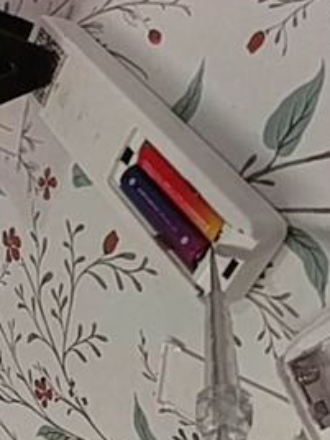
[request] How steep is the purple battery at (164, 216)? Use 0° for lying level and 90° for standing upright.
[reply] 2°
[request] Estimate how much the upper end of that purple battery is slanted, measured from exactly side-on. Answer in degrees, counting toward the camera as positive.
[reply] -32
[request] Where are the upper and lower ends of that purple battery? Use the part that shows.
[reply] (125, 172) and (203, 261)
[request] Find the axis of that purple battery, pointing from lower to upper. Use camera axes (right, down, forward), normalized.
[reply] x=-0.56, y=-0.65, z=0.51
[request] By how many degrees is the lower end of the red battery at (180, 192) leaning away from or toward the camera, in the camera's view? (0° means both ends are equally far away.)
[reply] 33° toward
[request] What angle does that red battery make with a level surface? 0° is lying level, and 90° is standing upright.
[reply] 2°
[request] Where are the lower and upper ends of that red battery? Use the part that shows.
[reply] (221, 235) and (139, 149)
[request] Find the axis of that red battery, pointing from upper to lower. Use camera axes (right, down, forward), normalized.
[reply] x=0.57, y=0.64, z=-0.52
